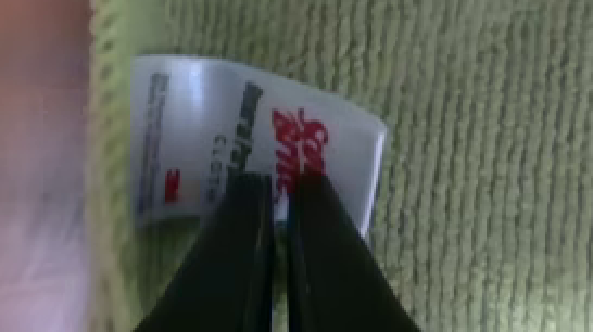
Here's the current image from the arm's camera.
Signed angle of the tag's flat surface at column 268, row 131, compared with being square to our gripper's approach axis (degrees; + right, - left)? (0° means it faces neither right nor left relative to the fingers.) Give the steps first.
Normal (right, down, forward): (0.12, 0.38, -0.92)
Fingers: (-0.02, -0.67, 0.74)
Result: 6

